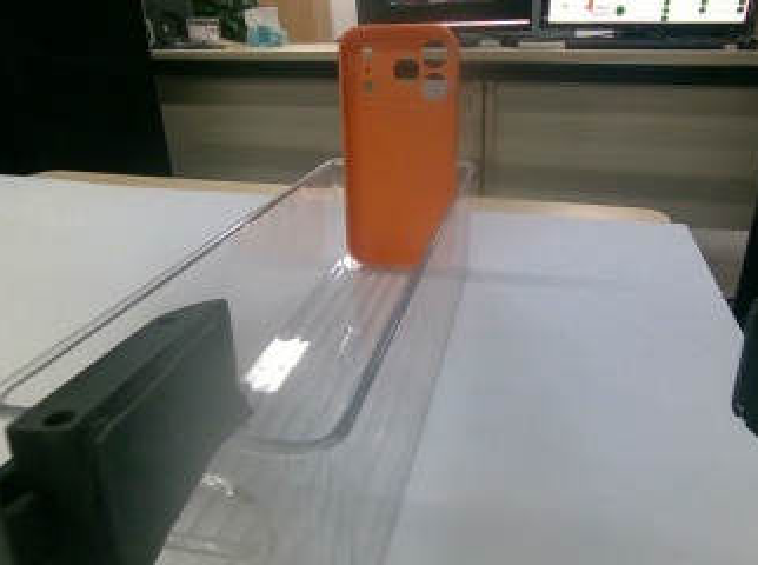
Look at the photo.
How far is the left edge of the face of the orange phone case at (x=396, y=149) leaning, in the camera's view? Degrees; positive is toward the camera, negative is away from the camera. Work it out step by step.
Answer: Normal (right, down, forward): [-0.23, 0.32, -0.92]
Result: -12
